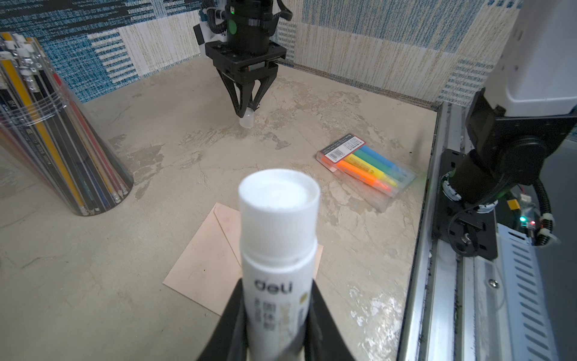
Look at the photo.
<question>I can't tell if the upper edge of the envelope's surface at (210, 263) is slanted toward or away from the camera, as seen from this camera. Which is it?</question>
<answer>Away from the camera.</answer>
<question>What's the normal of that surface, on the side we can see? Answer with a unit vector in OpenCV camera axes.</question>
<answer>[0.06, -0.65, -0.76]</answer>
